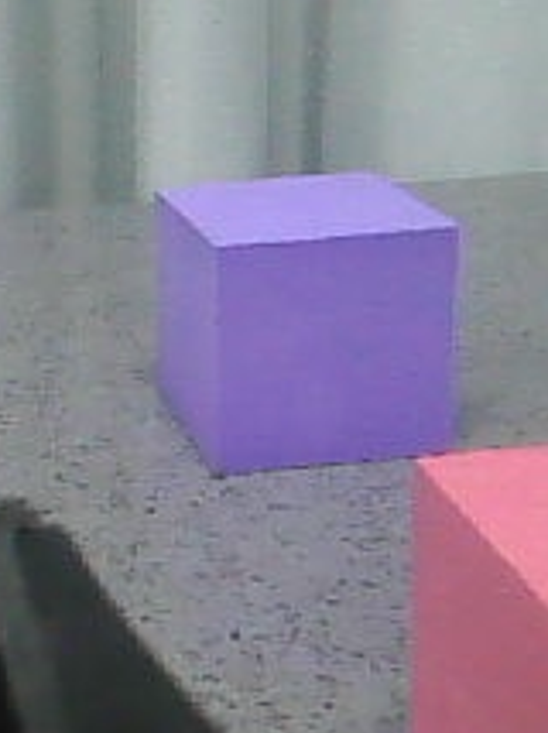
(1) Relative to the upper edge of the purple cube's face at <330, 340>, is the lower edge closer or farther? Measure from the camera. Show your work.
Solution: Normal (right, down, forward): x=0.30, y=0.35, z=-0.89
Result: Farther.
